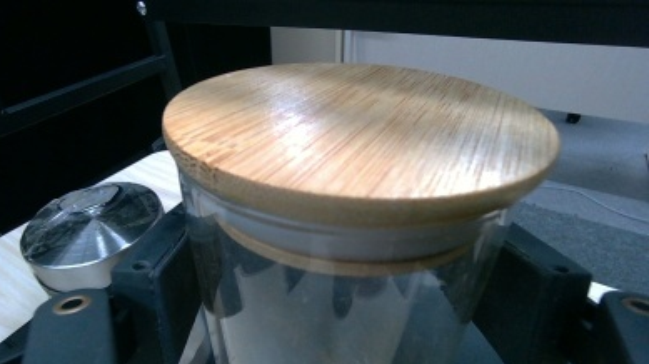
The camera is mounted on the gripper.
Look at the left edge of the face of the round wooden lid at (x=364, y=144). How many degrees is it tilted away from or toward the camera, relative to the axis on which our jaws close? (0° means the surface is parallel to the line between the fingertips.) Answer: 0°.
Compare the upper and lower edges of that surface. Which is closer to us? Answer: Lower.
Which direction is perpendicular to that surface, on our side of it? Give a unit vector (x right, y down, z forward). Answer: (0.06, -0.86, -0.51)
